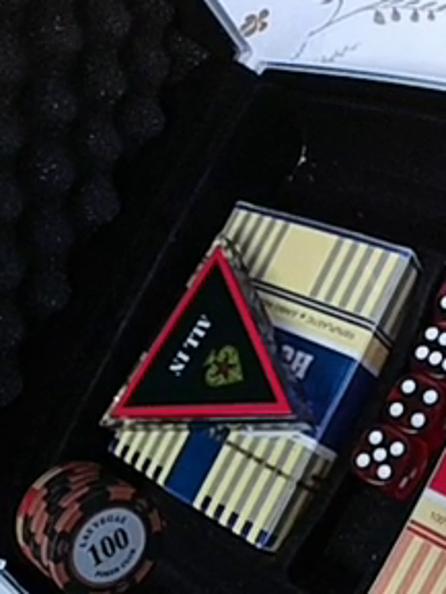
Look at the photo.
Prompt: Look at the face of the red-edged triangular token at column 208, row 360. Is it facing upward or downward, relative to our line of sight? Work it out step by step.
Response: Normal (right, down, forward): x=-0.51, y=-0.41, z=-0.76
Result: Up.

